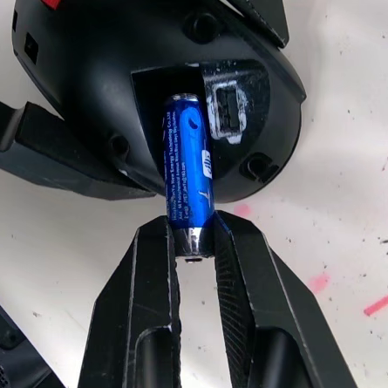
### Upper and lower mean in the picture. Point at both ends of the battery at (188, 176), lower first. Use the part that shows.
(193, 257) and (183, 93)

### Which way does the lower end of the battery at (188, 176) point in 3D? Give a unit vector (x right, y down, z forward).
(0.06, 0.98, -0.17)

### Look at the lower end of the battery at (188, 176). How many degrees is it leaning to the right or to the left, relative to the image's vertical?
4° right.

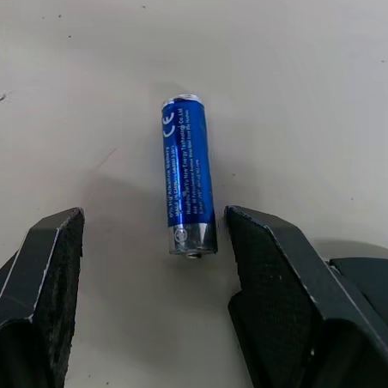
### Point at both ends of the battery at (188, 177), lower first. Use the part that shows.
(193, 257) and (183, 94)

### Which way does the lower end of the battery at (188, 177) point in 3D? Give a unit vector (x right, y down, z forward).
(0.06, 0.96, -0.27)

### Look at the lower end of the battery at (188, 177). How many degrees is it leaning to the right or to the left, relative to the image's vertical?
3° right.

